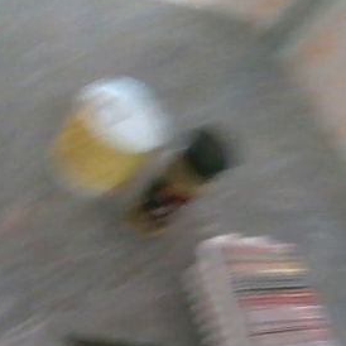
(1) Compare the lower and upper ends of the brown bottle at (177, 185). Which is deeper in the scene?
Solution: lower
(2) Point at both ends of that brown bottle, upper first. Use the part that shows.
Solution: (221, 139) and (135, 230)
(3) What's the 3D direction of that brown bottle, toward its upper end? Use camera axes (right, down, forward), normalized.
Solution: (0.55, -0.61, -0.57)
